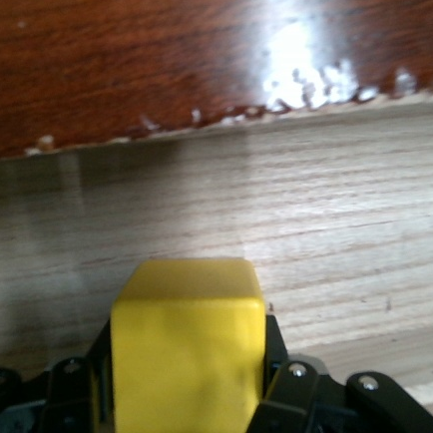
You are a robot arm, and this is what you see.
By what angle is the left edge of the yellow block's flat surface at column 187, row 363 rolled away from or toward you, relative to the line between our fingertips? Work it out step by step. Normal (right, down, forward): x=0.02, y=0.10, z=-0.99
Line between the fingertips: x=1.00, y=-0.01, z=-0.01
Result: Toward me by 1 degree.
